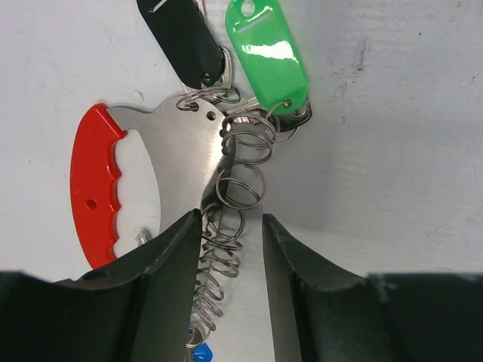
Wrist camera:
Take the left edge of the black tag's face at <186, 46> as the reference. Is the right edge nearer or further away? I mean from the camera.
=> nearer
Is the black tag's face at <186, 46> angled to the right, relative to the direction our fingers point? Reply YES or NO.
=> NO
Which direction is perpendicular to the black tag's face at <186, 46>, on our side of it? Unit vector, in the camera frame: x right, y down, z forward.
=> x=-0.20, y=0.46, z=-0.86
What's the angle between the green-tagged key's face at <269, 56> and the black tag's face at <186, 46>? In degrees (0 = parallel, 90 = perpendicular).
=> 5°
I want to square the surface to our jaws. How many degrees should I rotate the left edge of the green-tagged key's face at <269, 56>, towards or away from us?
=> turn it towards us by 11°
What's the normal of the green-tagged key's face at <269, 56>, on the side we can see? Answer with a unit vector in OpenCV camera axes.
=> x=-0.20, y=0.38, z=-0.90
